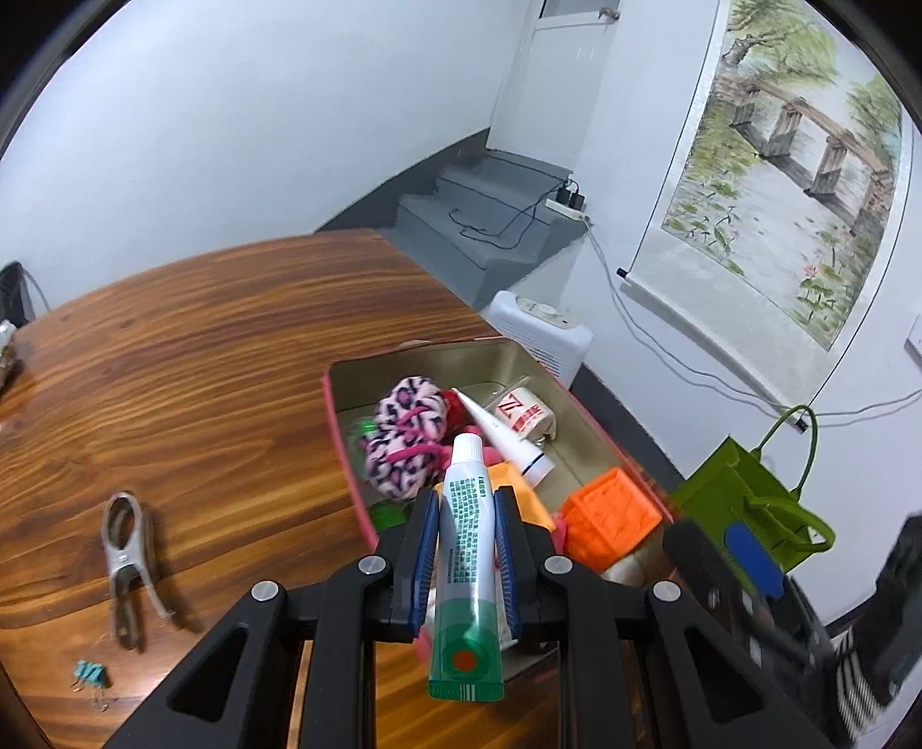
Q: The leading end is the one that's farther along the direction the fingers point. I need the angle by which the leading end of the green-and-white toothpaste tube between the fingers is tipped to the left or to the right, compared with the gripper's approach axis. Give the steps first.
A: Ends: upper 469,433; lower 464,702
Axis, lower to upper (right, down, forward): x=0.03, y=-0.57, z=0.82
Fingers: x=0.00, y=-0.18, z=0.98
Result: 2° right
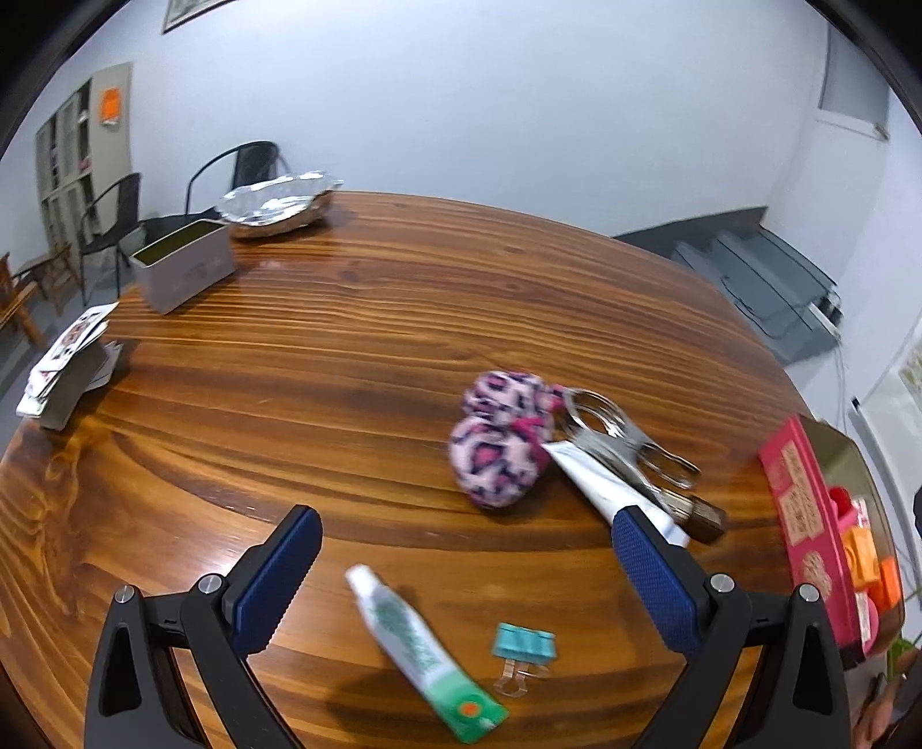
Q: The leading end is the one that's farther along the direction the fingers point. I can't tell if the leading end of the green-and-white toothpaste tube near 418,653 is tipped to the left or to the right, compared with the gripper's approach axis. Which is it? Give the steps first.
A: Ends: upper 352,567; lower 492,730
Axis, lower to upper (right, down, forward): x=-0.62, y=-0.64, z=0.45
Fingers: x=0.00, y=-0.18, z=0.98
Result: Left
